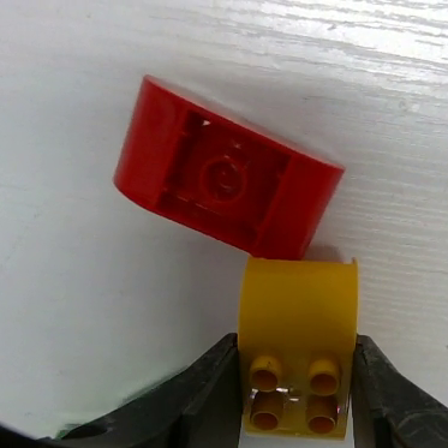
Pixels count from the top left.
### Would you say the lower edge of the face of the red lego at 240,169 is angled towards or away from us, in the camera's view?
away

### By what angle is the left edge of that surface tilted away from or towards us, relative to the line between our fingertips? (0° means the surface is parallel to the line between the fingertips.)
5 degrees towards

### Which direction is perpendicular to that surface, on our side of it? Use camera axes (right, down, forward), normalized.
x=-0.10, y=0.30, z=-0.95

